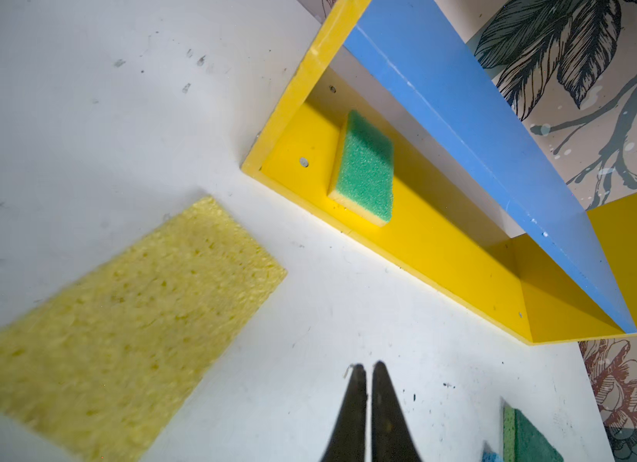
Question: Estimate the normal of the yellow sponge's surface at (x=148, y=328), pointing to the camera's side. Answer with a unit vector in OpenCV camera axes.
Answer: [0.51, -0.36, -0.78]

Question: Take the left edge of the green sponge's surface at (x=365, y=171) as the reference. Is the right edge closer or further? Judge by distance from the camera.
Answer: Further

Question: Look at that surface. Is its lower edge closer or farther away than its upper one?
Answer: Closer

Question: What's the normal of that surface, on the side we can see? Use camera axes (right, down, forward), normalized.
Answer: [0.48, -0.35, -0.80]

